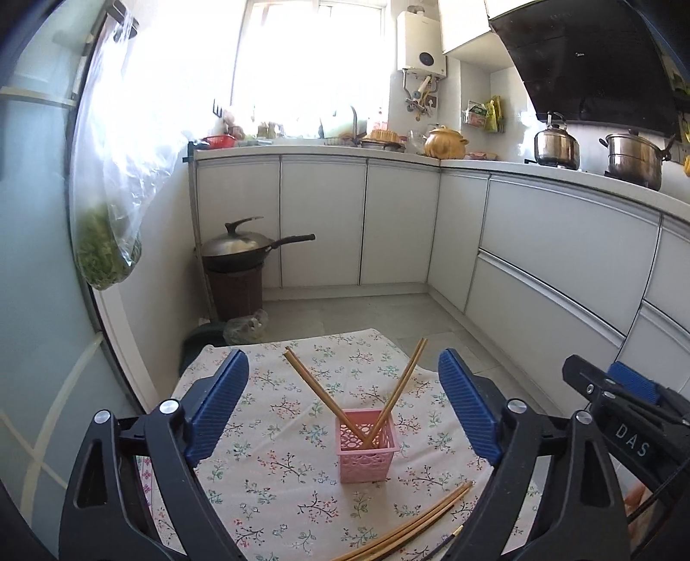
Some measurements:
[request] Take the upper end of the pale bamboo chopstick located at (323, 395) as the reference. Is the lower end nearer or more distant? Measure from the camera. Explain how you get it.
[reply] Ends: lower (364, 440); upper (284, 348)
Axis, upper to lower (right, down, forward): [0.52, 0.82, 0.25]
Result: More distant
